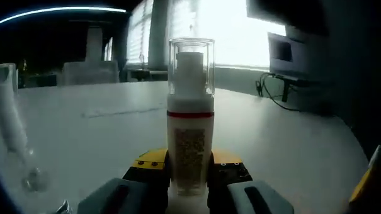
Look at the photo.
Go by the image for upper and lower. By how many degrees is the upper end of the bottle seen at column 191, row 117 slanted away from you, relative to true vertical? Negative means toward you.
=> 5
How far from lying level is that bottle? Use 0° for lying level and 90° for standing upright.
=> 85 deg
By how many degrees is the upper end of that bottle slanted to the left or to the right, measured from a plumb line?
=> 3 deg left
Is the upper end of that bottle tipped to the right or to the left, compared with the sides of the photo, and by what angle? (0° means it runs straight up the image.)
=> 1 deg right
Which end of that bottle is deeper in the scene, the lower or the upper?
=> Lower
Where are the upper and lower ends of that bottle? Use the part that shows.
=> column 191, row 38 and column 189, row 195
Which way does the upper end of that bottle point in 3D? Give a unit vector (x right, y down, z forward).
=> (0.01, -0.98, -0.21)
